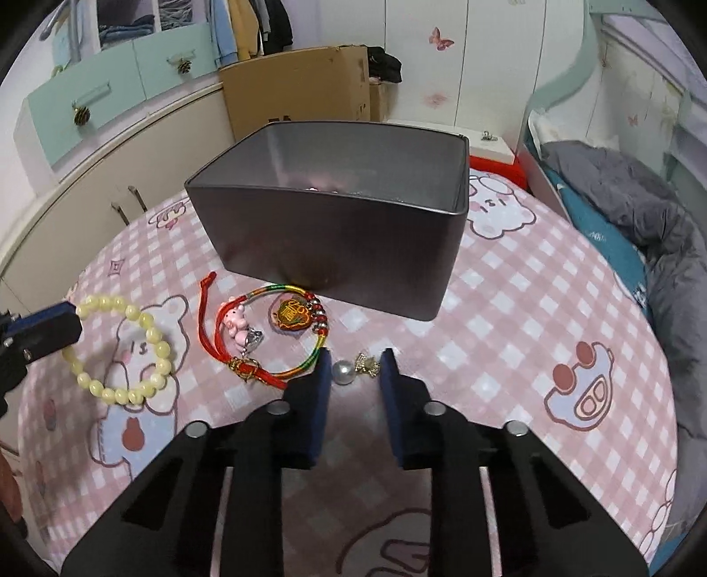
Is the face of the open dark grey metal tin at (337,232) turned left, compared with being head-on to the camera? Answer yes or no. yes
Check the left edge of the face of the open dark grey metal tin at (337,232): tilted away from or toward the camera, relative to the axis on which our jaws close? away from the camera
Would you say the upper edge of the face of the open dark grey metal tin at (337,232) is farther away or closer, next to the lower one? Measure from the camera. closer
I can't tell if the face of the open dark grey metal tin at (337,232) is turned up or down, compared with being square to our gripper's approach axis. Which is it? down
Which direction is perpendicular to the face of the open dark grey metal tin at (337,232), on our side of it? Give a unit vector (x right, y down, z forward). [-0.33, 0.75, -0.58]
